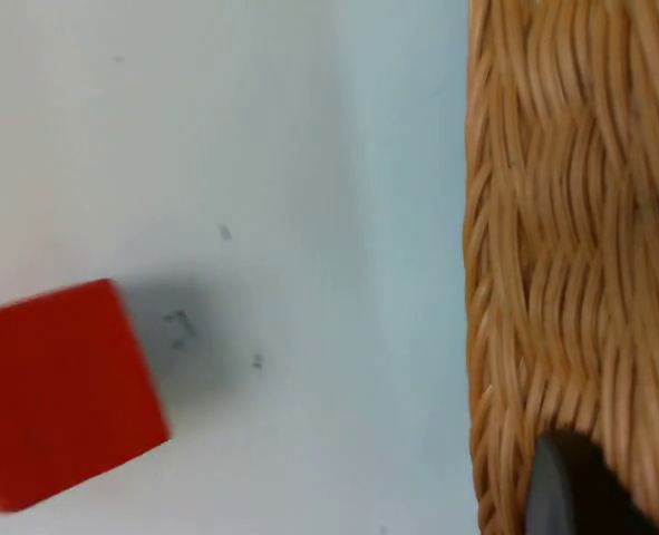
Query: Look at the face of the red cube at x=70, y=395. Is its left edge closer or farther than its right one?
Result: closer
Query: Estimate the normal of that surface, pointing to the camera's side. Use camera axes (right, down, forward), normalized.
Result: x=0.64, y=-0.18, z=-0.75
